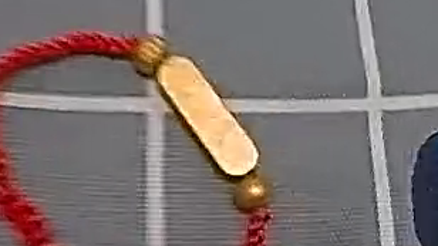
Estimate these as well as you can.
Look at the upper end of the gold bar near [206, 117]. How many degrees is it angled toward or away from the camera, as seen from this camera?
away from the camera by 12 degrees
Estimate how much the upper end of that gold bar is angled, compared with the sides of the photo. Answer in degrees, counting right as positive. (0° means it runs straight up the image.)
-37
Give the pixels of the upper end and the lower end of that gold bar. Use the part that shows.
[163, 59] and [249, 175]
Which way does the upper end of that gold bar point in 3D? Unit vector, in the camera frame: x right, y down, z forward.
[-0.59, -0.79, 0.19]
